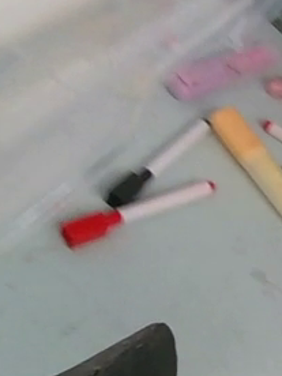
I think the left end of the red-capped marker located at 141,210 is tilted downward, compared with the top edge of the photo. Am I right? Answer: yes
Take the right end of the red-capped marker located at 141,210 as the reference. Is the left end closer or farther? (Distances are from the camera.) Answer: closer
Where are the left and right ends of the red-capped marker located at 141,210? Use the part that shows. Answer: 62,236 and 215,185
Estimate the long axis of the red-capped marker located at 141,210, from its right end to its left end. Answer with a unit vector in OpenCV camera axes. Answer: x=-0.83, y=0.28, z=-0.49
